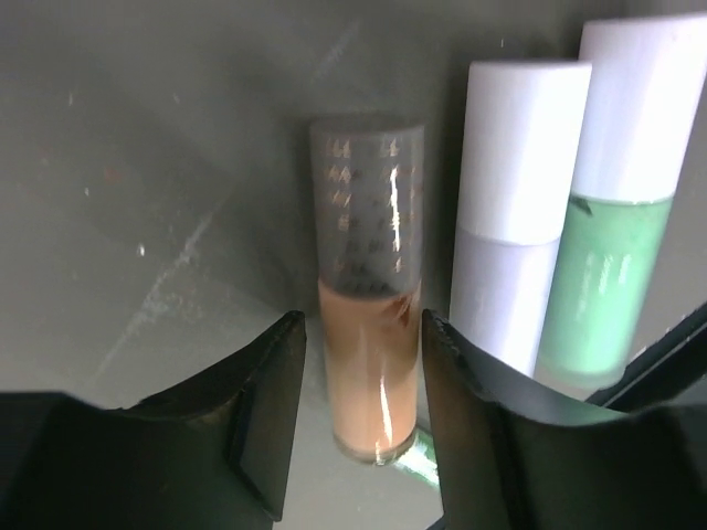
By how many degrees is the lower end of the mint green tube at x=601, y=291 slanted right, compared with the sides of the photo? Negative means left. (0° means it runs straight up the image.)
-13
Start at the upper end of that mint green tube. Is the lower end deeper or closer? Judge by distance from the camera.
deeper
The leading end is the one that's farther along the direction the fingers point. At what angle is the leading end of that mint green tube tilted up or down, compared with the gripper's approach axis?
70° up
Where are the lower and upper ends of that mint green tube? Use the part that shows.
x=578, y=387 and x=623, y=193
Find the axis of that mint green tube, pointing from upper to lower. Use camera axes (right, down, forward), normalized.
[0.09, 0.86, 0.50]
